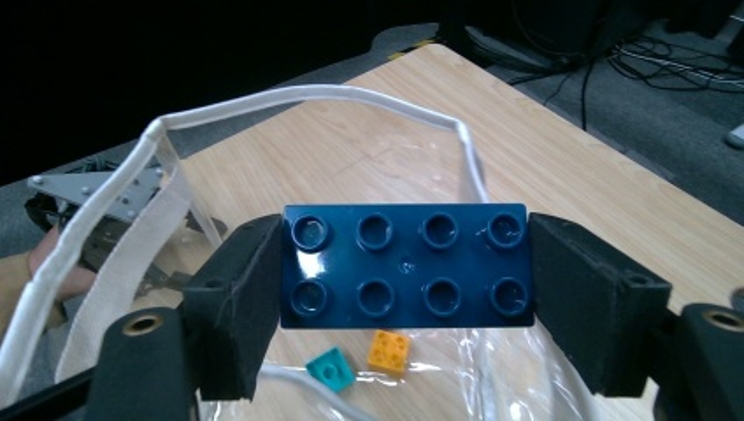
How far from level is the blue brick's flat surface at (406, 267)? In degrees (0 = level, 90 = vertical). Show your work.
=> Normal (right, down, forward): (-0.03, -0.19, -0.98)
Up: (-0.04, -0.59, -0.80)
Result: 26°
